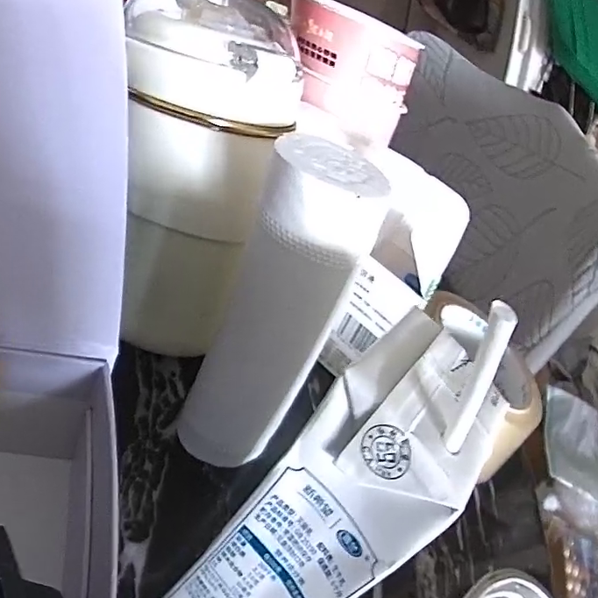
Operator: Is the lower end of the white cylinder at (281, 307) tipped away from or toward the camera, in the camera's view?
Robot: Away
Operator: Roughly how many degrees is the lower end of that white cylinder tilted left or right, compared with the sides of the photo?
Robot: Left by 22°
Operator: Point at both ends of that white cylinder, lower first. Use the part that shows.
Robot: (207, 465) and (335, 142)
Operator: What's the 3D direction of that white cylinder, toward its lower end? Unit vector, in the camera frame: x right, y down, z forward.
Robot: x=-0.37, y=0.78, z=0.51
